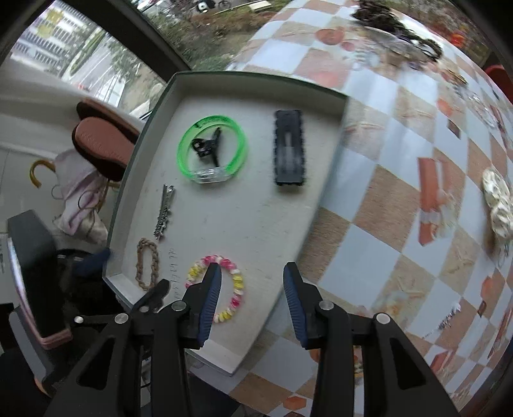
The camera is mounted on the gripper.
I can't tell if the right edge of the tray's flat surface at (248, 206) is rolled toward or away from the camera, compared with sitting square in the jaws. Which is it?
Toward
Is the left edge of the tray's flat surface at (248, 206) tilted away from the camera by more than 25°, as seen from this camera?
No
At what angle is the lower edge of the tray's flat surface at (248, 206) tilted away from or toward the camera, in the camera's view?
6° toward
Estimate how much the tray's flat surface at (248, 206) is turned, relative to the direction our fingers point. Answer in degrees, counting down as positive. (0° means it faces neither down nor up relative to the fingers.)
-17
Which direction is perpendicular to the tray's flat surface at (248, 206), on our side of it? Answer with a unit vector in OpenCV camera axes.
[-0.24, -0.10, -0.97]
